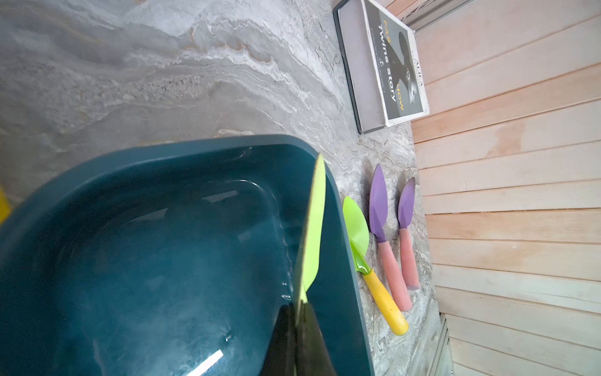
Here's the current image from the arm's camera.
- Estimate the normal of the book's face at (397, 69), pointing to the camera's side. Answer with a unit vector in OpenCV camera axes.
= (0.72, -0.11, -0.69)
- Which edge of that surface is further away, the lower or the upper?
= Upper
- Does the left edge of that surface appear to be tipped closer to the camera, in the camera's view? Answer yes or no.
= Yes
